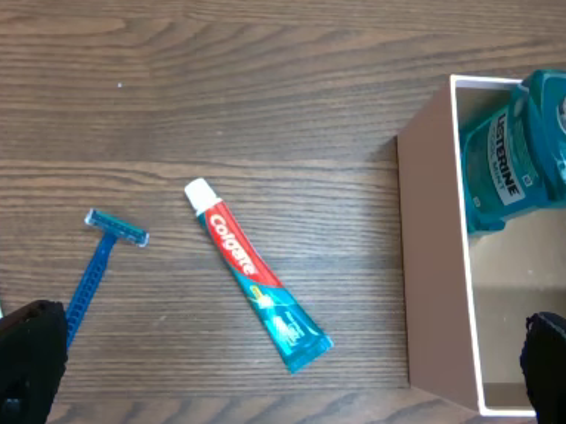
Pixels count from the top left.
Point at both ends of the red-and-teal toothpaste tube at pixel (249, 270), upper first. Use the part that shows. (190, 182) and (312, 362)
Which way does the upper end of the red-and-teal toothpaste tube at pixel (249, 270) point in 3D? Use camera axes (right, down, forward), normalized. [-0.57, -0.82, 0.01]
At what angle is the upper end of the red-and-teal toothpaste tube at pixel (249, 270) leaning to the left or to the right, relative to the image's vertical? 34 degrees left
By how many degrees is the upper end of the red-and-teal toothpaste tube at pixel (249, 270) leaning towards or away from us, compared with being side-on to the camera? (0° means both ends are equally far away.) 3 degrees towards
